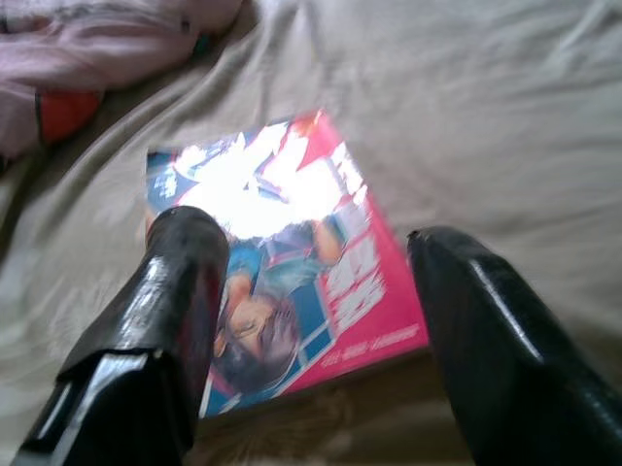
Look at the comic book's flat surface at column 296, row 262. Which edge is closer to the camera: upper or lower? Lower
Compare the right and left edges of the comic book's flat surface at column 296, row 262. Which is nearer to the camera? Right
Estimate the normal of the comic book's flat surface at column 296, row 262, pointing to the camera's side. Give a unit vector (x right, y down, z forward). [-0.13, -0.62, -0.77]
